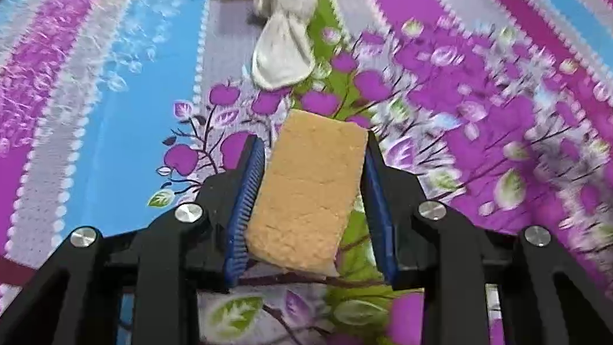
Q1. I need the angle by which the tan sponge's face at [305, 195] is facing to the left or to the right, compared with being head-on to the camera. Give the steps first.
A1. Normal (right, down, forward): (0.03, -0.43, -0.90)
Result: 2° to the right

